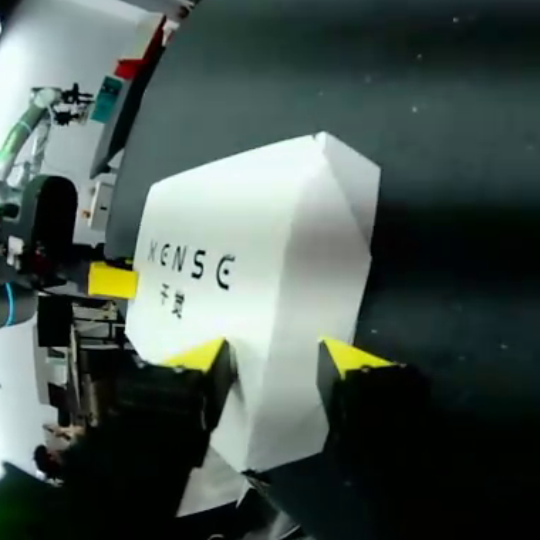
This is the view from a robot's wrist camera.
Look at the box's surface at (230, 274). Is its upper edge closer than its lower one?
no
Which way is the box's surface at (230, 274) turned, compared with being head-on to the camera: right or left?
left
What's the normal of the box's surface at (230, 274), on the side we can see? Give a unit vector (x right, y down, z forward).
x=-0.75, y=-0.12, z=-0.65
